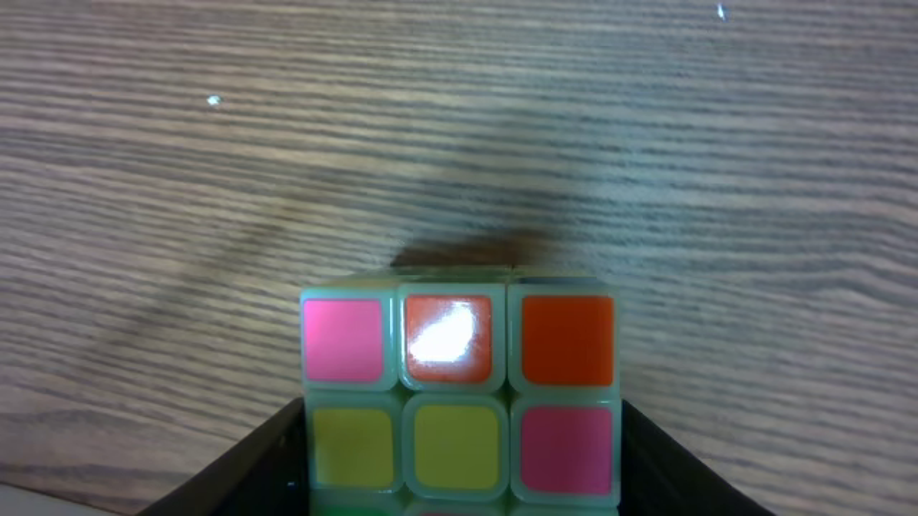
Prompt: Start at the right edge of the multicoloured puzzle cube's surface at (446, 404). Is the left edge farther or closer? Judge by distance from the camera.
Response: farther

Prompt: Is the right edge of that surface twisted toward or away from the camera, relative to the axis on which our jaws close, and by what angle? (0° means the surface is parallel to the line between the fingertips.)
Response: toward the camera by 7 deg

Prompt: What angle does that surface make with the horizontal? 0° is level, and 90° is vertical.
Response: 2 deg

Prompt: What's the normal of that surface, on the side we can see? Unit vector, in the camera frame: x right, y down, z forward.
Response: [-0.12, 0.01, -0.99]

